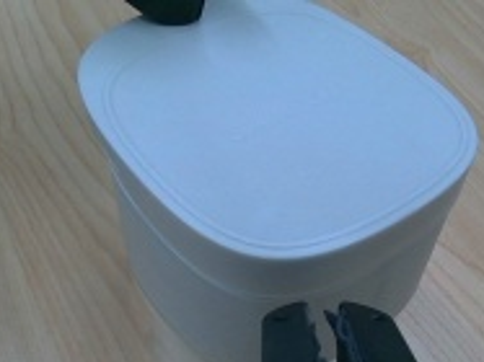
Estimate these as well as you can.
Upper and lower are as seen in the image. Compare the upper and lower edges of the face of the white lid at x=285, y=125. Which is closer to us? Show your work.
Normal (right, down, forward): (0.00, -0.68, -0.73)
Result: Lower.
